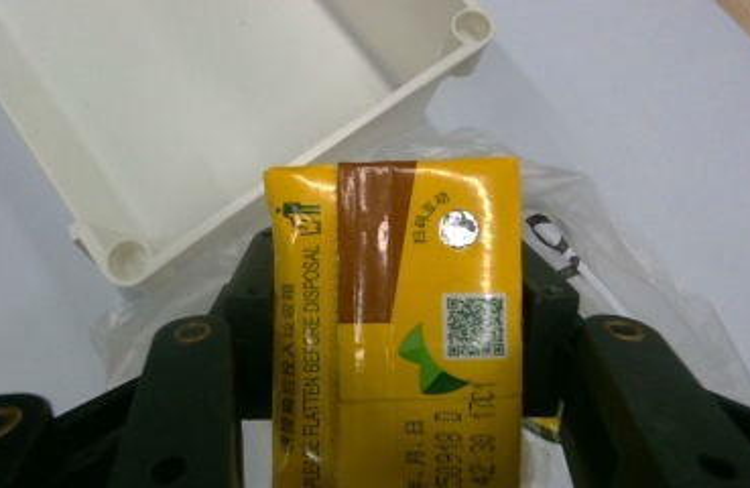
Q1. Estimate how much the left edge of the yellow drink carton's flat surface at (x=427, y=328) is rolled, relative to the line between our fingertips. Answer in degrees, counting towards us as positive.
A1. -1

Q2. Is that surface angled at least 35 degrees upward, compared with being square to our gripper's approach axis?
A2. nope

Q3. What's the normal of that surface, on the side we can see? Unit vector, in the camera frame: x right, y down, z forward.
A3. x=0.03, y=-0.02, z=-1.00

